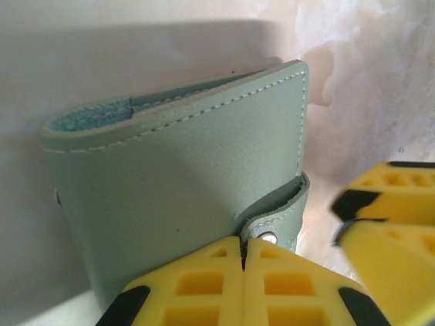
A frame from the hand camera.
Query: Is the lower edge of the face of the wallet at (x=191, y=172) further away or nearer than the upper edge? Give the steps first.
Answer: Normal (right, down, forward): x=0.62, y=0.35, z=-0.70
Result: further away
